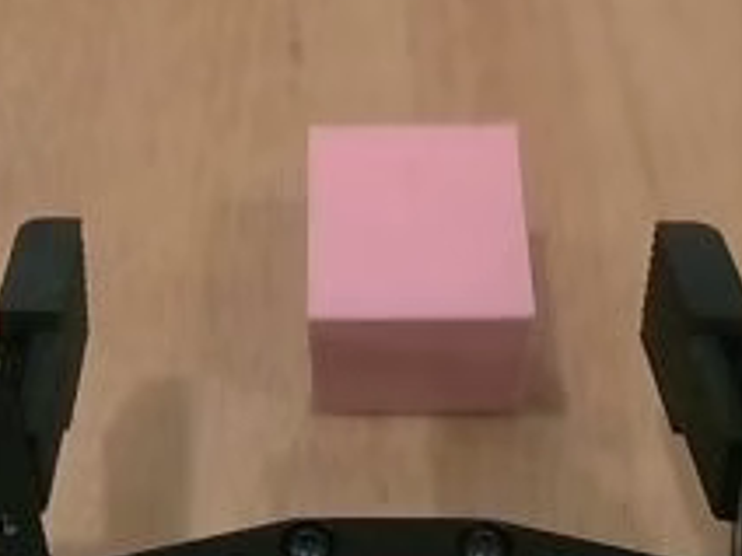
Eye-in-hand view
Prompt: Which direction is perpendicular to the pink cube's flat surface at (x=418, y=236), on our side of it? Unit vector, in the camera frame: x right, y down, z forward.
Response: (0.00, -0.47, -0.88)

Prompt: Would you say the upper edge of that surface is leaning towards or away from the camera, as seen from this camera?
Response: Away.

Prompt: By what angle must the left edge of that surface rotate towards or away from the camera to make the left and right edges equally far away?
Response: Turn it away from the camera by 2°.

